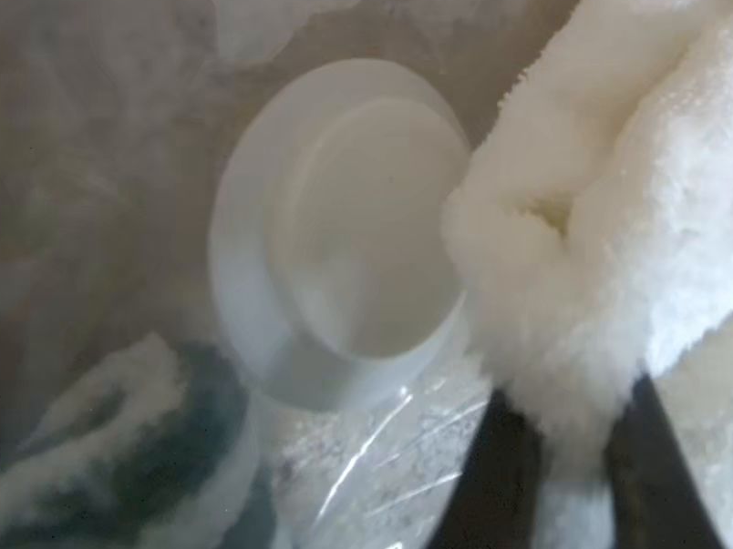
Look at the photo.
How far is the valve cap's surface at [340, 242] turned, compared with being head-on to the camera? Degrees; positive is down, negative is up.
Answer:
20
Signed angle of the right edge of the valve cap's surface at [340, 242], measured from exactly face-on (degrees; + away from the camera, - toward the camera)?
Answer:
12
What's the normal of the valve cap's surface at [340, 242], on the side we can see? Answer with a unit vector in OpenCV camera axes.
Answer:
[0.23, 0.38, -0.90]
